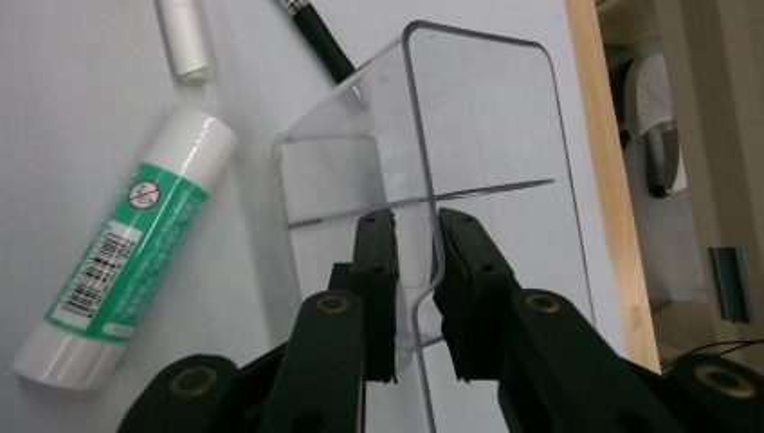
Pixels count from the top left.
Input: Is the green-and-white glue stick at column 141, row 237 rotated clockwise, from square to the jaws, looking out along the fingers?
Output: yes
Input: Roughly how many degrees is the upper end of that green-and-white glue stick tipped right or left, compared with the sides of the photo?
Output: right by 30 degrees
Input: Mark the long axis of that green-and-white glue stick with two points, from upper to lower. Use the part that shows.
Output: column 211, row 116 and column 53, row 386
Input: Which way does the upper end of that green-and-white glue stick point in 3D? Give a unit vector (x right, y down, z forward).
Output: (0.34, -0.89, 0.31)
